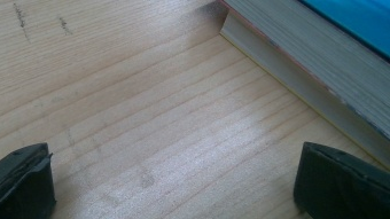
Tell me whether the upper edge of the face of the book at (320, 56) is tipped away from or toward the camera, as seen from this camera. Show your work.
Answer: Normal (right, down, forward): [-0.76, 0.41, -0.51]
Result: toward
